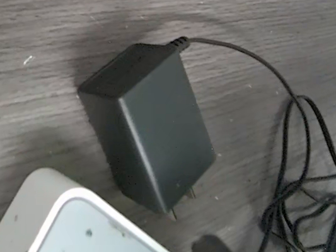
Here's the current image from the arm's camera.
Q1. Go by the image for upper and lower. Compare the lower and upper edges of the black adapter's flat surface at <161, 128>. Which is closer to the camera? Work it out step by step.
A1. Normal (right, down, forward): x=0.70, y=0.18, z=-0.69
Result: upper

